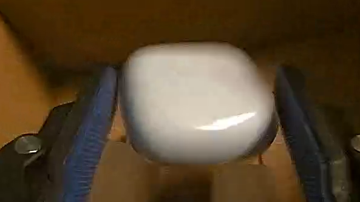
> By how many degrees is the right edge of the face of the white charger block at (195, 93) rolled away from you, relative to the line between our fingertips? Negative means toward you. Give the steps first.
Normal (right, down, forward): [-0.02, -0.57, -0.82]
Line between the fingertips: [1.00, 0.01, -0.02]
Result: 0
